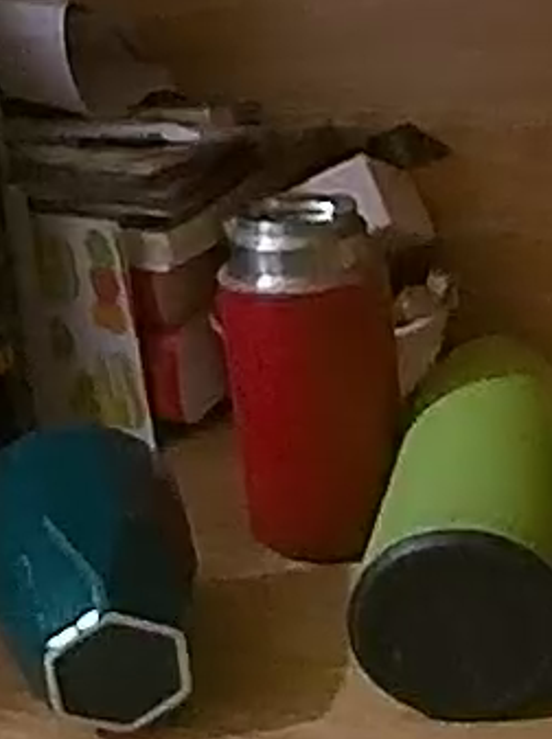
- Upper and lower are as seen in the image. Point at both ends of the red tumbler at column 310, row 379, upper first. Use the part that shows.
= column 298, row 196 and column 323, row 562
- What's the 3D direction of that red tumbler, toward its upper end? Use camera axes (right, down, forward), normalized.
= [-0.07, -0.94, -0.32]
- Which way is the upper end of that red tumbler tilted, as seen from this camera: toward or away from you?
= Toward.
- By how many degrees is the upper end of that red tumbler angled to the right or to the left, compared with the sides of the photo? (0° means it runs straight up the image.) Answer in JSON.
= {"direction": "left", "degrees": 4}
